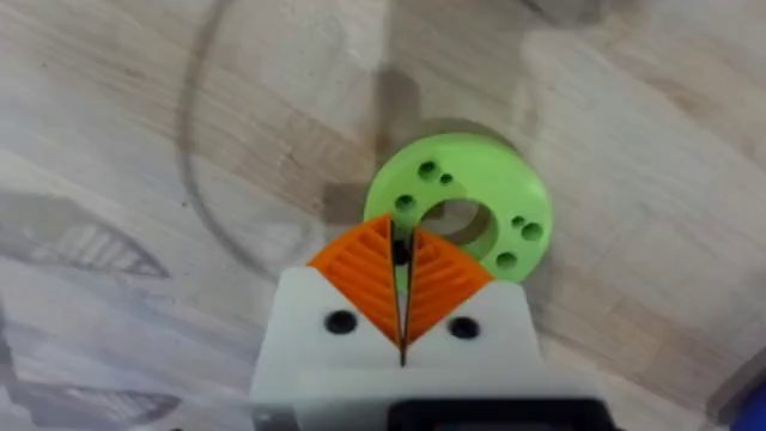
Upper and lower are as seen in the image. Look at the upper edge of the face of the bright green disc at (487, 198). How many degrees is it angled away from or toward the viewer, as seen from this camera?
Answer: 25 degrees toward
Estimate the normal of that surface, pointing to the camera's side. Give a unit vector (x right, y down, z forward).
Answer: x=-0.02, y=0.44, z=-0.90
